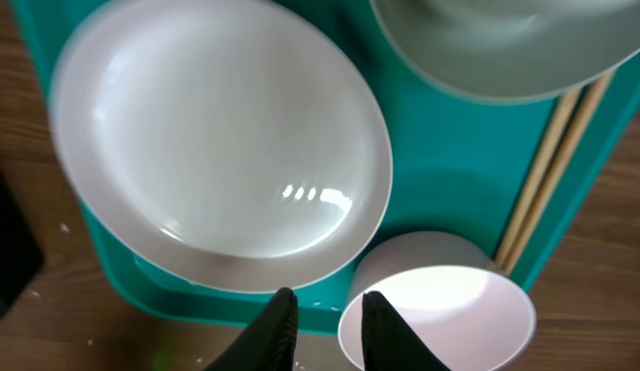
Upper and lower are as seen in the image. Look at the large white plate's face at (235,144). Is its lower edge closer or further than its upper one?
Further
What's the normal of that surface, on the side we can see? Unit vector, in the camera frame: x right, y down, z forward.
x=-0.06, y=0.55, z=-0.83
